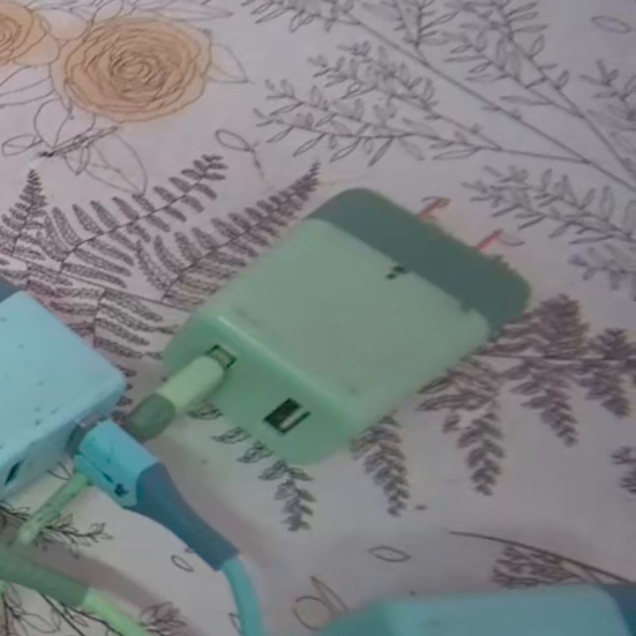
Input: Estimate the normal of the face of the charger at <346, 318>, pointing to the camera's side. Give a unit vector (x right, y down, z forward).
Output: (0.37, -0.47, -0.80)
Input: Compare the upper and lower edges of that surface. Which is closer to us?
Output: the lower edge
